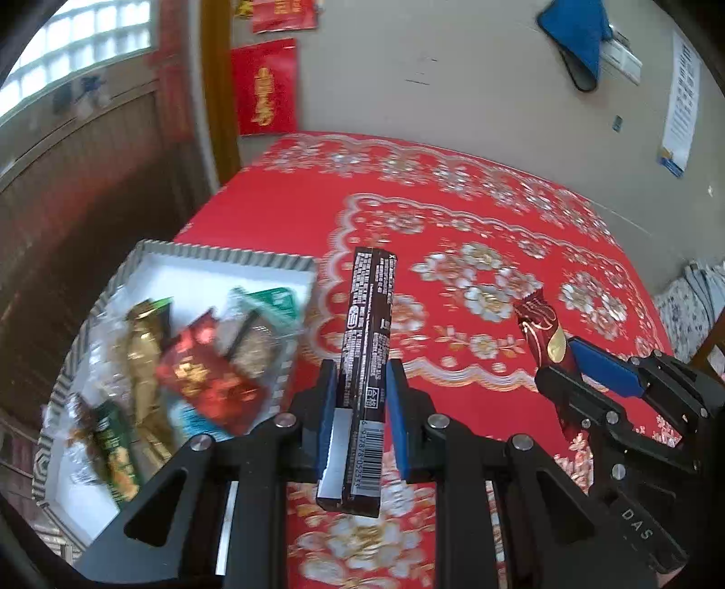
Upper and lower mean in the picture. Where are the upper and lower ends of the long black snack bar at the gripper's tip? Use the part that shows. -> (376,248) and (347,514)
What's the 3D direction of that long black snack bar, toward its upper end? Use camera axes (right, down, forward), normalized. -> (0.10, -0.81, 0.58)
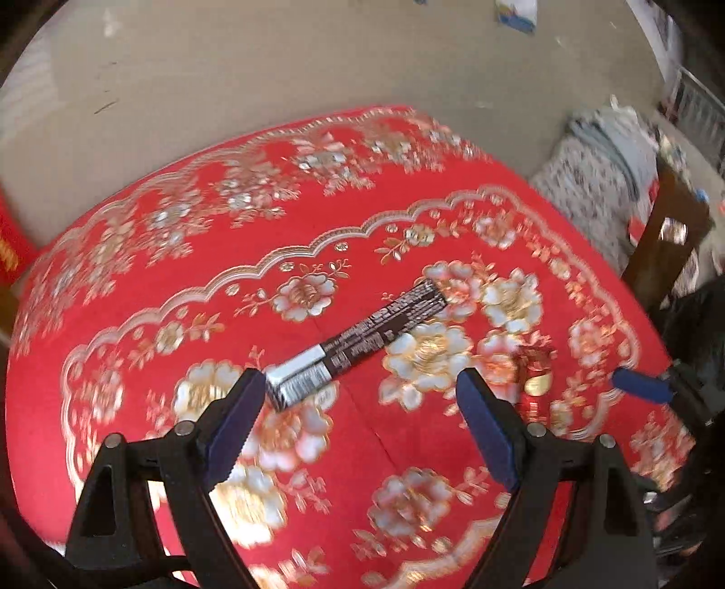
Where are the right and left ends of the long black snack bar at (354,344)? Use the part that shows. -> (440,290) and (267,395)
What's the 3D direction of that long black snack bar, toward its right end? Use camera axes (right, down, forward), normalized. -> (0.82, -0.46, 0.33)
